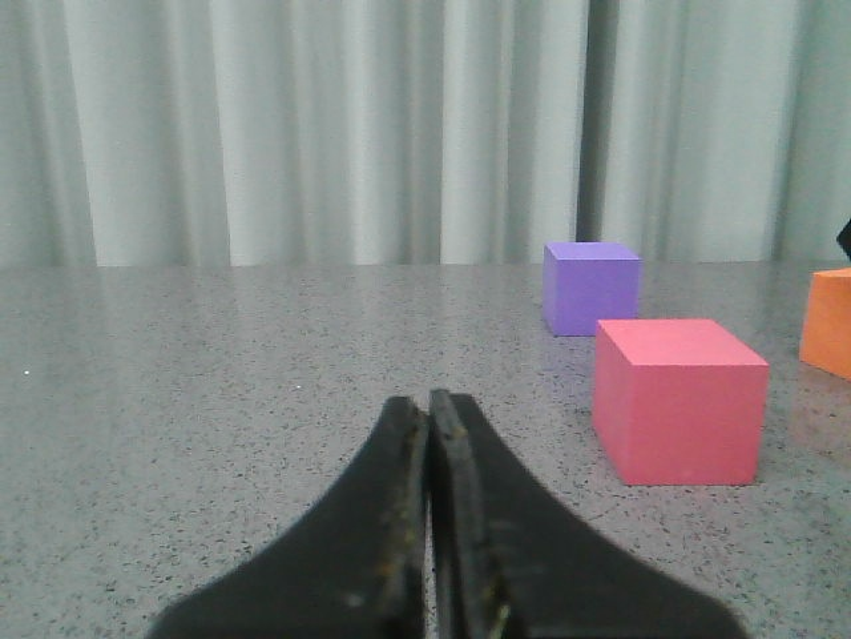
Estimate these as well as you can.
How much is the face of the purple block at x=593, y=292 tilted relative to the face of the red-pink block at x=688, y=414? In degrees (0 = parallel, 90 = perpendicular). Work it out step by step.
Normal (right, down, forward): [-0.02, 0.34, -0.94]
Other normal: [-0.02, 0.33, -0.94]
Result: 1 deg
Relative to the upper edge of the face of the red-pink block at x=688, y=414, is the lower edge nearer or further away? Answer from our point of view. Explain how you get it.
Normal (right, down, forward): [-0.02, 0.33, -0.94]
Result: further away
